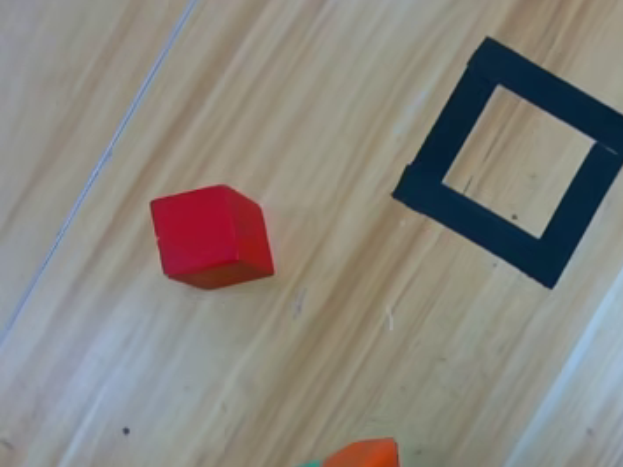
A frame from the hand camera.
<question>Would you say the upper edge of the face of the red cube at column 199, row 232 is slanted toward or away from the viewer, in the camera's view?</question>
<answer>away</answer>
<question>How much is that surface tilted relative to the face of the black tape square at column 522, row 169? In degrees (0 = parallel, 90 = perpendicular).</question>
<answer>1 degree</answer>
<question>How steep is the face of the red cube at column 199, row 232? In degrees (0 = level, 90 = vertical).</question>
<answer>1 degree</answer>
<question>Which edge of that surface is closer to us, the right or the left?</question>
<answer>right</answer>
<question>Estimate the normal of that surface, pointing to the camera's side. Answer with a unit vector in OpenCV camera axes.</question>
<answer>[-0.37, -0.22, -0.90]</answer>
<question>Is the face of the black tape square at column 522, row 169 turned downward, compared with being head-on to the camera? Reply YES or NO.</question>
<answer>NO</answer>
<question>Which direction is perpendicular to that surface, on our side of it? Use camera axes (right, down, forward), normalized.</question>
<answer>[-0.36, -0.24, -0.90]</answer>
